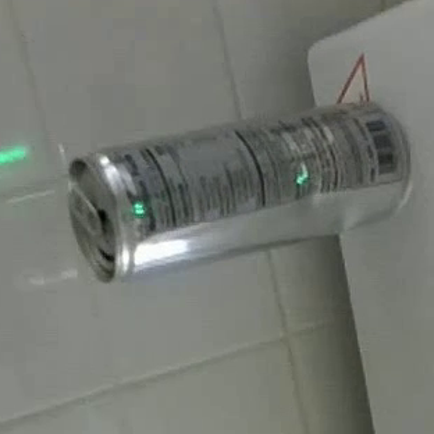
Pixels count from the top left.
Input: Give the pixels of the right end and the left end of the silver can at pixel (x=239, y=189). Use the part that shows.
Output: (x=410, y=151) and (x=70, y=226)
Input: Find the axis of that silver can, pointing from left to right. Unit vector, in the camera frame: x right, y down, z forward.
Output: x=0.88, y=-0.20, z=0.43
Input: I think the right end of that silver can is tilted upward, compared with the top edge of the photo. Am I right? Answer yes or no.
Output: yes
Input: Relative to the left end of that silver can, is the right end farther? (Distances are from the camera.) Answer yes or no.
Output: yes
